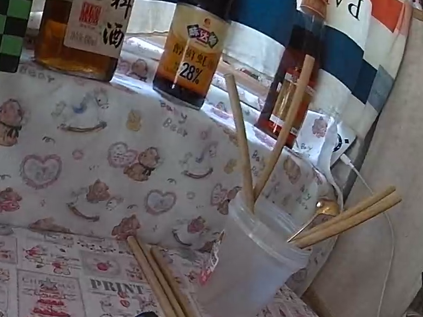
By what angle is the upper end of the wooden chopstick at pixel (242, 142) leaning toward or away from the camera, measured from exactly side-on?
26° toward
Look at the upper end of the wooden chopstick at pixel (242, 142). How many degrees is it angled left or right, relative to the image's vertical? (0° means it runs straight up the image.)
9° left
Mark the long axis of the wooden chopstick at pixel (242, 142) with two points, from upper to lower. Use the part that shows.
(228, 73) and (249, 212)
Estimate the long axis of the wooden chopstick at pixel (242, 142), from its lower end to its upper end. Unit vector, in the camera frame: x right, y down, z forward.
(-0.15, -0.88, -0.45)
